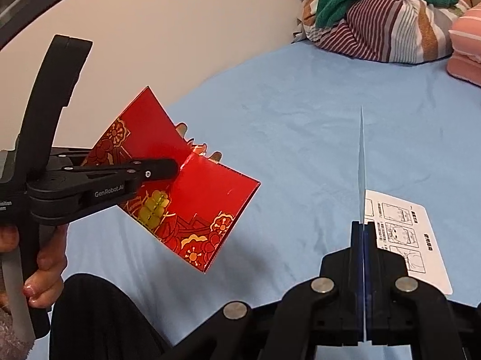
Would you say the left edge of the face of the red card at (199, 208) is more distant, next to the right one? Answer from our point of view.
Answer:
yes
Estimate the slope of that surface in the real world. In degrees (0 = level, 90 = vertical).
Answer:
13°
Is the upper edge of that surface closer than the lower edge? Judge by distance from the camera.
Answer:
no
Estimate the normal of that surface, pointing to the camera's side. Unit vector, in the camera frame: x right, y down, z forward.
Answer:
x=-0.40, y=-0.50, z=-0.77
